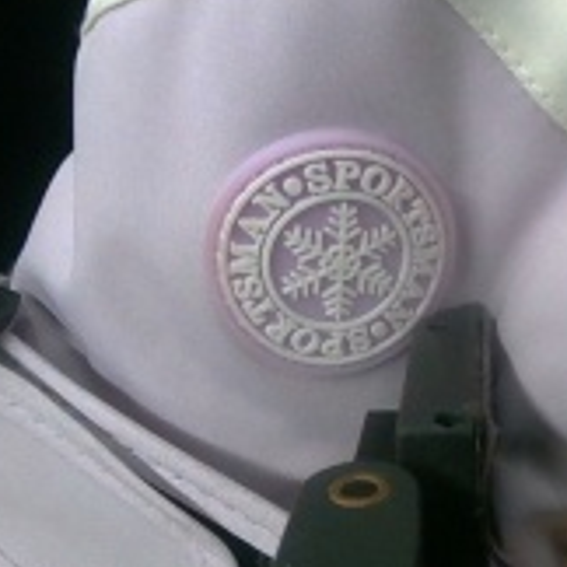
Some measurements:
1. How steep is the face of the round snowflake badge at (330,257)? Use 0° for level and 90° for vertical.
62°
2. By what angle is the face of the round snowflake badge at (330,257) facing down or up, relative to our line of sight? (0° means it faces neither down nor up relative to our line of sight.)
down by 18°
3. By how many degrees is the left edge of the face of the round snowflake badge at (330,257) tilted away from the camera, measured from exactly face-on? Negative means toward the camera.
5
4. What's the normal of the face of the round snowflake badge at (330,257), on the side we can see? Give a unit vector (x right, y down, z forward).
x=-0.14, y=0.34, z=-0.93
